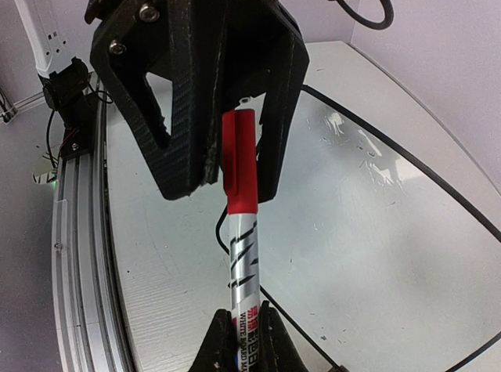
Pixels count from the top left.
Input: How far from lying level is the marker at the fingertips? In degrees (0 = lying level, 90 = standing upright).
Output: 24 degrees.
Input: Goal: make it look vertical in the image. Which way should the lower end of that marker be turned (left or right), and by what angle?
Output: Turn it 2 degrees left.
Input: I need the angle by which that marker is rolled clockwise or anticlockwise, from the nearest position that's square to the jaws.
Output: 2 degrees anticlockwise.
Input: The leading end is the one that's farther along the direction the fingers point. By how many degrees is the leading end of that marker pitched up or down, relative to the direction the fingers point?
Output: 51 degrees up.
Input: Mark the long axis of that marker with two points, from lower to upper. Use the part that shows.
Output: <247, 371> and <239, 110>
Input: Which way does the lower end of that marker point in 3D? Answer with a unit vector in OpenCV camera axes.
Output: (0.04, 0.98, -0.21)
